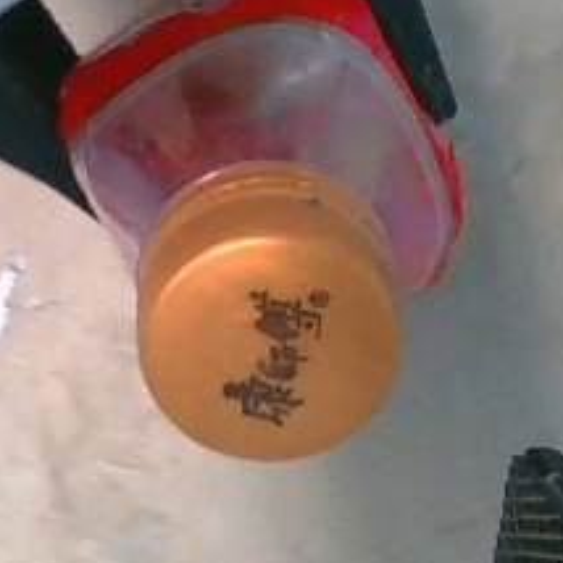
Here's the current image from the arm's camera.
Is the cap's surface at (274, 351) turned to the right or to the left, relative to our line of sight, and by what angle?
To the right by 1°
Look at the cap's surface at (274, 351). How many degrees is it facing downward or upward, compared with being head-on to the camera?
Downward by 29°
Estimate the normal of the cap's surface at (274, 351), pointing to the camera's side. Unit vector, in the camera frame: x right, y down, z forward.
(0.02, 0.43, -0.90)
